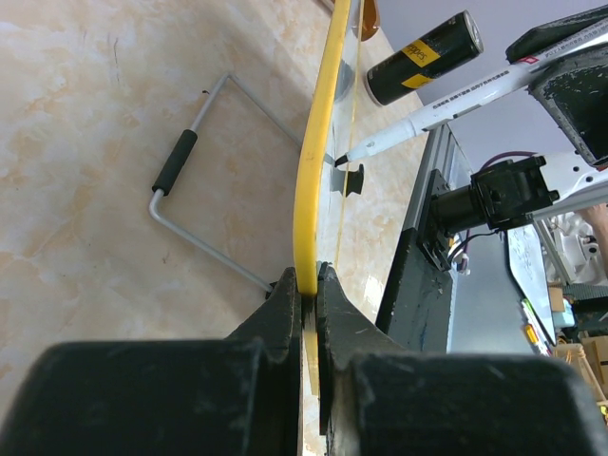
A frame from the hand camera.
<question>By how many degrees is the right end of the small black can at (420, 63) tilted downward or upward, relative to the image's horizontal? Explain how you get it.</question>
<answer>Ends: right (477, 28); left (369, 94)
Result: Up by 31°.</answer>
